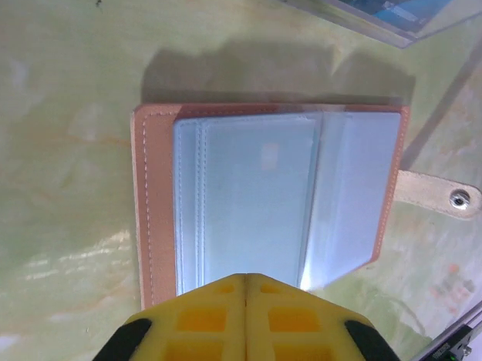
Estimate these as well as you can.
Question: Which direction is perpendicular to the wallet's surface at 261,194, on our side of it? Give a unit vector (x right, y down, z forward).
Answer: (0.53, 0.29, -0.80)

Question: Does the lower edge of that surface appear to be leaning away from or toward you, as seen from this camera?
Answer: Away from me.

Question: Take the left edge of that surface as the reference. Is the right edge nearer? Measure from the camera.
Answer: No.

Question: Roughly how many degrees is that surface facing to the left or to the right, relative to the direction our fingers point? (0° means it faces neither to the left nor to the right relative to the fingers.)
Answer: 34° to the right.

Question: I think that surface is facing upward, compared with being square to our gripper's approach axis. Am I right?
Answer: Yes.

